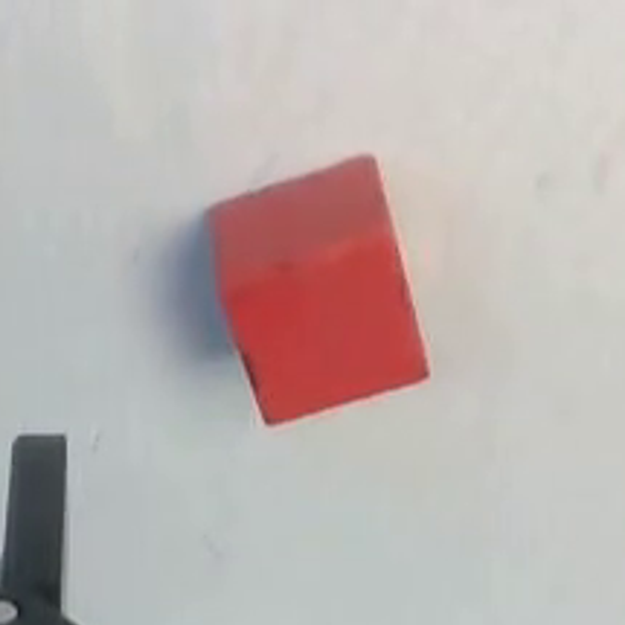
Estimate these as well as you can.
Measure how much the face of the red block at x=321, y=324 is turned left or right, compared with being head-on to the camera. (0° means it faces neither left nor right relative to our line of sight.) Right by 5 degrees
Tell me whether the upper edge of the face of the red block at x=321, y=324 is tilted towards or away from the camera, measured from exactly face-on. Towards
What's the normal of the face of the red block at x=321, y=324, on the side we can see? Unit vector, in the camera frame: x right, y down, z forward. (0.07, 0.46, -0.89)
